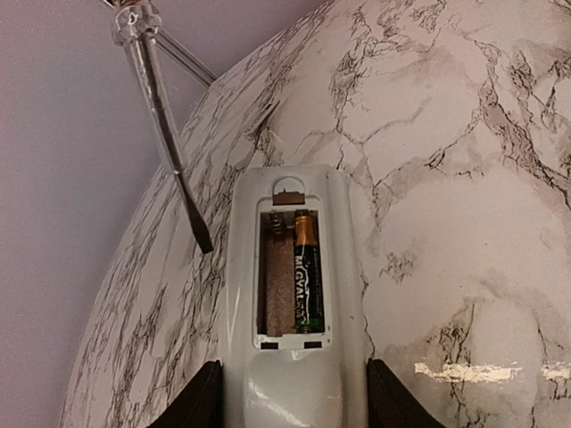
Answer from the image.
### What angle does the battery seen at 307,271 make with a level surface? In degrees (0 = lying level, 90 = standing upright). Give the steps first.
Ends: lower 311,332; upper 303,210
Axis, upper to lower (right, down, forward): [0.03, 0.85, -0.52]
Up: [-0.65, -0.50, -0.57]
Result: 8 deg.

